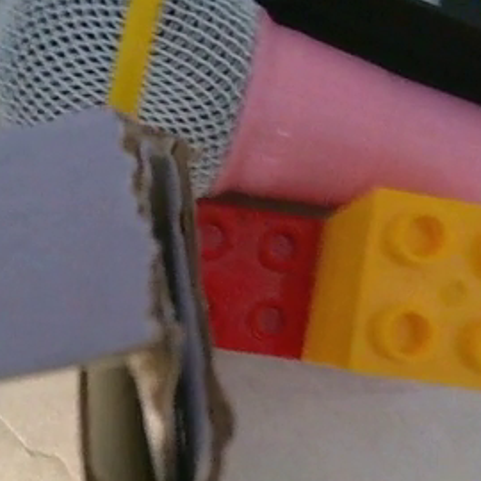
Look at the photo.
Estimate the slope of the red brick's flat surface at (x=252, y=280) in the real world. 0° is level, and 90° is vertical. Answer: 3°
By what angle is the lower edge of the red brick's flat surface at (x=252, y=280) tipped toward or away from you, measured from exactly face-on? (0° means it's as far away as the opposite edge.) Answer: 0°
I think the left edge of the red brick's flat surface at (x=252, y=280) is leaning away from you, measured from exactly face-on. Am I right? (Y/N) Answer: N
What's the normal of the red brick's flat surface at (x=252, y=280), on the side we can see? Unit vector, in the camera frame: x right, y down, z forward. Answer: (0.12, -0.06, -0.99)
